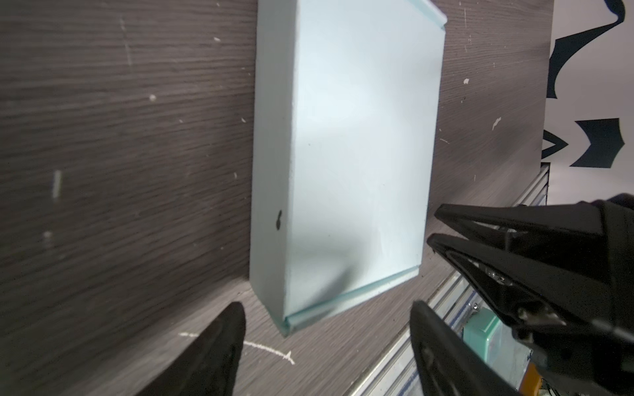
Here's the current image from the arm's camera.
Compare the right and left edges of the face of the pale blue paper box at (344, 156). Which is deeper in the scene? Right.
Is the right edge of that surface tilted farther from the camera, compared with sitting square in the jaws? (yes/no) Yes.
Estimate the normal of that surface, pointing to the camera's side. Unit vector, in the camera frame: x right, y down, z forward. x=0.56, y=0.14, z=-0.81
